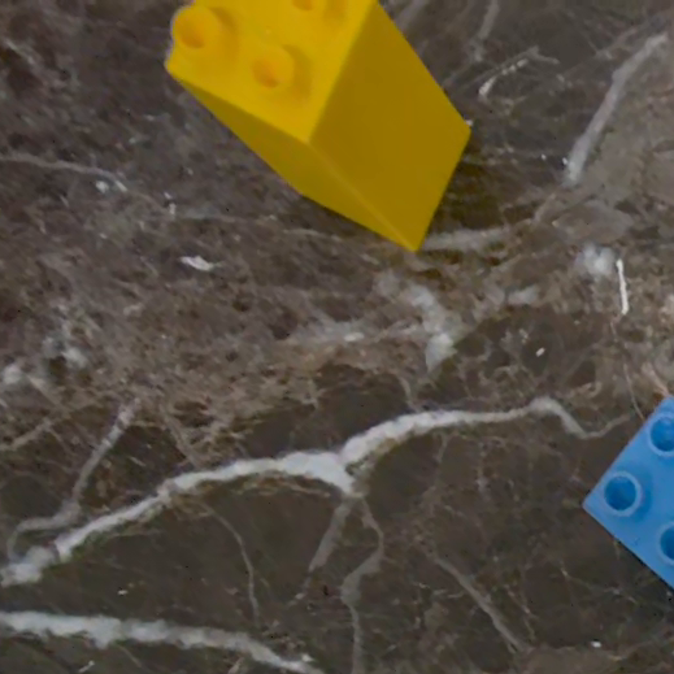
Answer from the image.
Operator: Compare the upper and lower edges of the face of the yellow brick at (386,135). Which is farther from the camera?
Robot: lower
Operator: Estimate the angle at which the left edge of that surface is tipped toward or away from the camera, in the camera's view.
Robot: 48° toward
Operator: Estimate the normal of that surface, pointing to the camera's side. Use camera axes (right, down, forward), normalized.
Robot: x=0.70, y=0.31, z=-0.64
